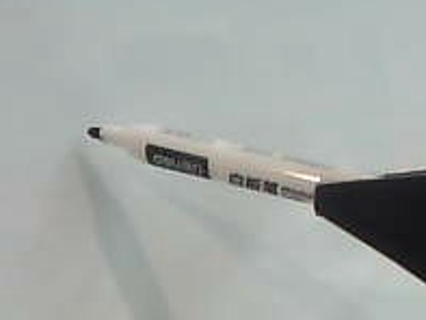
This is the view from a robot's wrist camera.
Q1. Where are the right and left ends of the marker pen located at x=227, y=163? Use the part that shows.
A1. x=360, y=194 and x=89, y=130

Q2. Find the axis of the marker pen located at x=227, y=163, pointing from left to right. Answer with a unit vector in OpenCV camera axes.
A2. [0.74, 0.16, -0.65]

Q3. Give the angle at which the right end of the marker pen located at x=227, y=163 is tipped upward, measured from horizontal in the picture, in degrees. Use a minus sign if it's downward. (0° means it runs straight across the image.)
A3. -13

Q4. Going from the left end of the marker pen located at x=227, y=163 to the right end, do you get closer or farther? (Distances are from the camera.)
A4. closer

